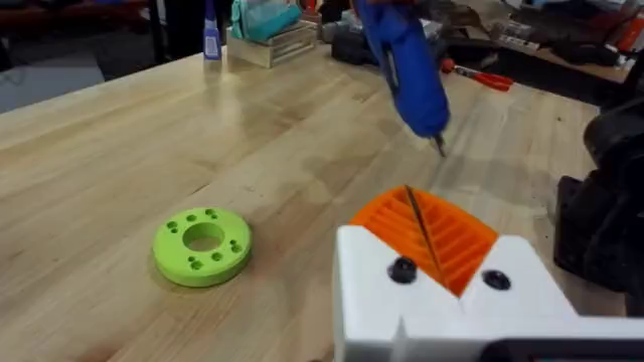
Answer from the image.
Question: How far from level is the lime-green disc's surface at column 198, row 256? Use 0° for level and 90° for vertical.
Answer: 1°.

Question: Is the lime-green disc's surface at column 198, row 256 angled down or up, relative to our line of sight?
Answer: Up.

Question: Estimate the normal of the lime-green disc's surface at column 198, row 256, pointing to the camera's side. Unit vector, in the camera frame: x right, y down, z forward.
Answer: (0.14, -0.78, -0.60)

